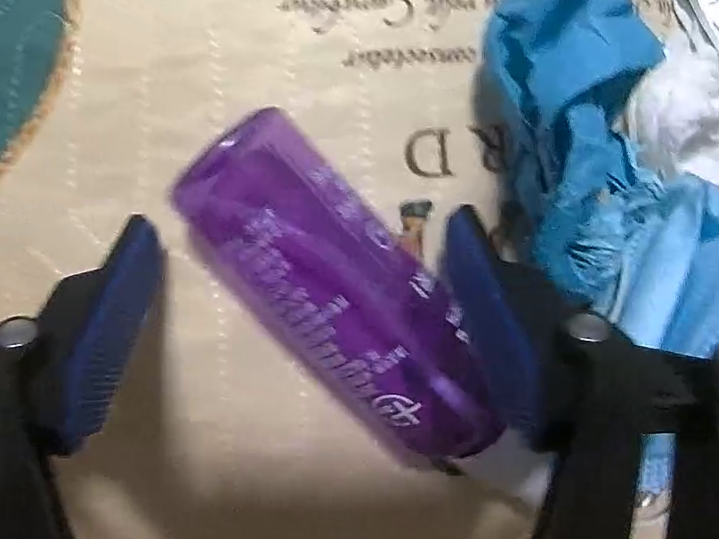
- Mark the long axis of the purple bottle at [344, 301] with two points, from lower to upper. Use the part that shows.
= [480, 453] and [215, 139]
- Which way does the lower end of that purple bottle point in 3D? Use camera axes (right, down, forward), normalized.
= x=0.62, y=0.76, z=0.17
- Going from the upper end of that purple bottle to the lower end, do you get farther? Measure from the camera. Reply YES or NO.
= YES
